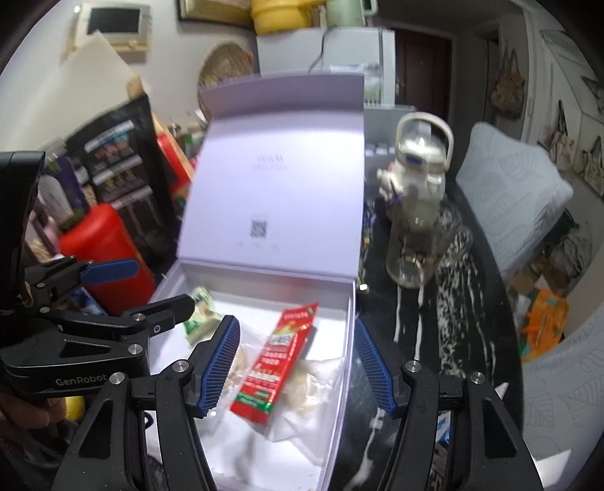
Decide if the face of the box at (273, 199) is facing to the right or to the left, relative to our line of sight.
left

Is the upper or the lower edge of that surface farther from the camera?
upper

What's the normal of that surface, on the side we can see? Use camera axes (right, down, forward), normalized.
x=-0.17, y=-0.16, z=-0.97

